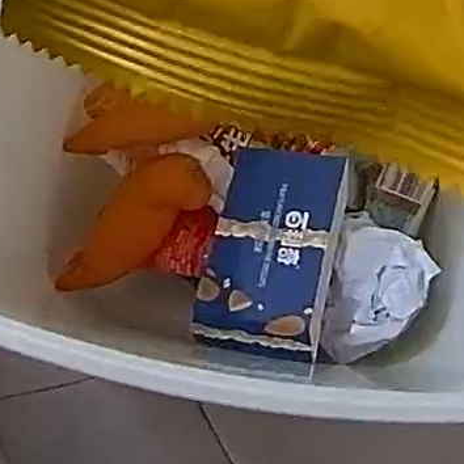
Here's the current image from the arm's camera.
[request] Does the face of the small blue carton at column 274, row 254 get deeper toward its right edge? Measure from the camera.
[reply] No.
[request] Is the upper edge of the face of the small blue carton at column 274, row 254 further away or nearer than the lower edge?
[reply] Further away.
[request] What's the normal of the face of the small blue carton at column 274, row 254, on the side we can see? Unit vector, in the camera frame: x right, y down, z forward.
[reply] x=-0.33, y=-0.23, z=-0.92
